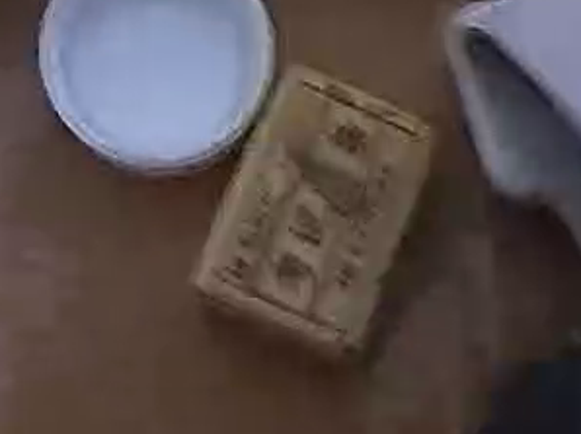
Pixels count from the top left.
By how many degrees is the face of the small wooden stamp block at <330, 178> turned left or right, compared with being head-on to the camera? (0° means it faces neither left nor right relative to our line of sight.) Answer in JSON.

{"direction": "right", "degrees": 5}

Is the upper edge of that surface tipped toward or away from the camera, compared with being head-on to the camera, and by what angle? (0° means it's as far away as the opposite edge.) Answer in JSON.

{"direction": "away", "degrees": 13}

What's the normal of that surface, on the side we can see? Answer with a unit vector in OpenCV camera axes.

[0.05, -0.20, -0.98]

